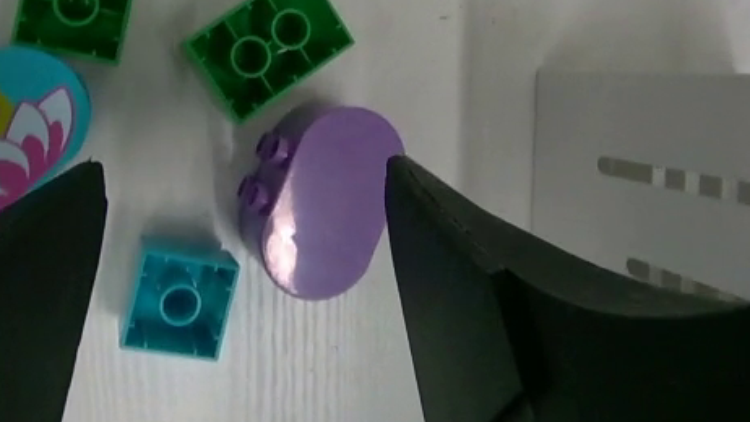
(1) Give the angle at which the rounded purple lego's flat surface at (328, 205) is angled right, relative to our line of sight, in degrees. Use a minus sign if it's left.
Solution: 20
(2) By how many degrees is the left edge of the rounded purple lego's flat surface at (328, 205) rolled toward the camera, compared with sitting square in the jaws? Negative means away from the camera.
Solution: 15
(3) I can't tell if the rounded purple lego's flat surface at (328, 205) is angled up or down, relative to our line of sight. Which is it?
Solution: Down
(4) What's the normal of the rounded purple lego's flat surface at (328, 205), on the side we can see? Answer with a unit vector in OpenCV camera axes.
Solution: [0.41, 0.19, -0.89]
